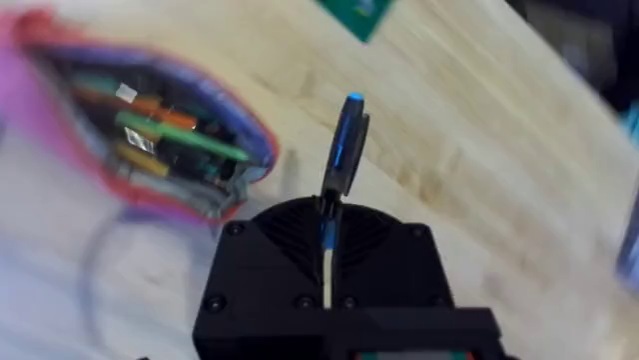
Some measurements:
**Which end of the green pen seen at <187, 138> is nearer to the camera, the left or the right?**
Left

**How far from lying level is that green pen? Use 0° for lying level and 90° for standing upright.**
8°

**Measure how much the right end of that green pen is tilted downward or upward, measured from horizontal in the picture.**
17° down

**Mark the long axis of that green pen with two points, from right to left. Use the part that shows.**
<250, 157> and <116, 115>

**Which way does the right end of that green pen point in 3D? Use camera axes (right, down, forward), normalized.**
[0.84, 0.26, 0.48]

